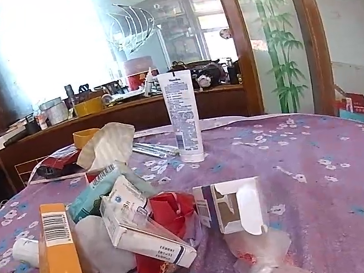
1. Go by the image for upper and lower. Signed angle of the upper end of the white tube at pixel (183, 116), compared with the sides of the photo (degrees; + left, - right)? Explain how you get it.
Ends: upper (171, 71); lower (193, 163)
Result: 13
